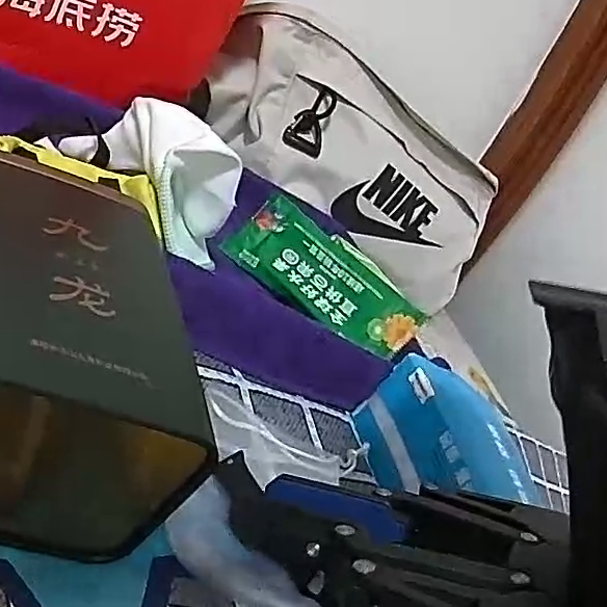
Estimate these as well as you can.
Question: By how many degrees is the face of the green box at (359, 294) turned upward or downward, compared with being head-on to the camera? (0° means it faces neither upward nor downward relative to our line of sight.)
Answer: 23 degrees upward.

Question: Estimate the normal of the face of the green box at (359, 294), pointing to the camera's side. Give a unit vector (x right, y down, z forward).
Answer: x=-0.18, y=-0.37, z=-0.91

